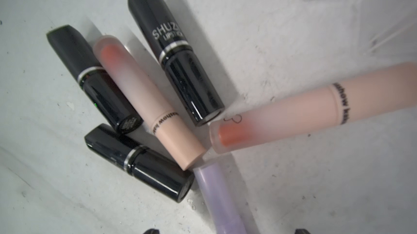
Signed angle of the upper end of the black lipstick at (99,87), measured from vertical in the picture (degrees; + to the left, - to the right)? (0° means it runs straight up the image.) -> 35
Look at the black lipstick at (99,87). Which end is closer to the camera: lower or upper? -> lower
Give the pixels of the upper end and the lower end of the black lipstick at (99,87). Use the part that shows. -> (57,28) and (131,131)
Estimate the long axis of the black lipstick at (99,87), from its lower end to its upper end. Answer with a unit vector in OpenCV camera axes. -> x=-0.61, y=-0.76, z=0.23
